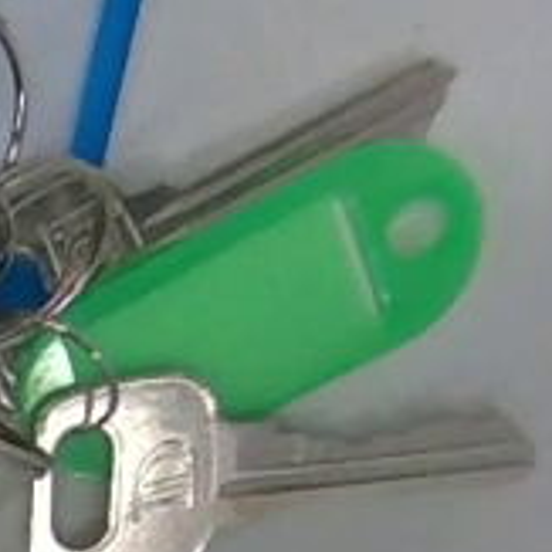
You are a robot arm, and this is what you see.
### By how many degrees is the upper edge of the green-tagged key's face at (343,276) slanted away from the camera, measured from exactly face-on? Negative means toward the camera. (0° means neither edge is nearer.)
-3

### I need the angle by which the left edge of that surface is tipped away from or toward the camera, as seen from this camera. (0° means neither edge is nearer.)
toward by 28°

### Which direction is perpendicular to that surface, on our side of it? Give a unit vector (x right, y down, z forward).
(0.43, 0.04, -0.90)

